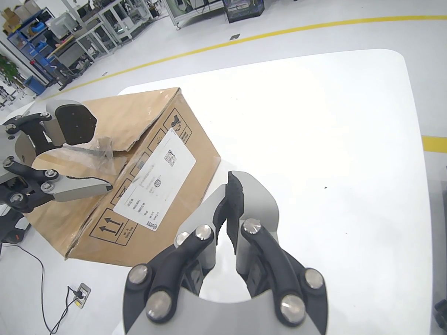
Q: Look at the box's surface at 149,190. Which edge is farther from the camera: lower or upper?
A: lower
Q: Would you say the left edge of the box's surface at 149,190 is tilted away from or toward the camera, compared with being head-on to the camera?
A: toward
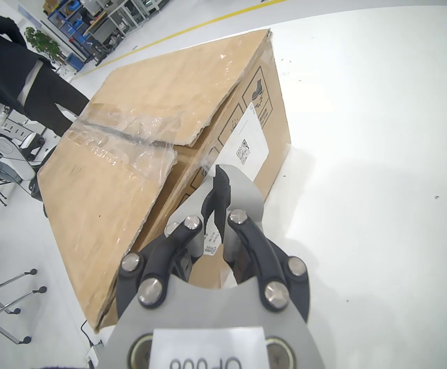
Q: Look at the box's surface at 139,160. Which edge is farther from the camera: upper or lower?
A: upper
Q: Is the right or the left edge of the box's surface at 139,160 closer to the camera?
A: right
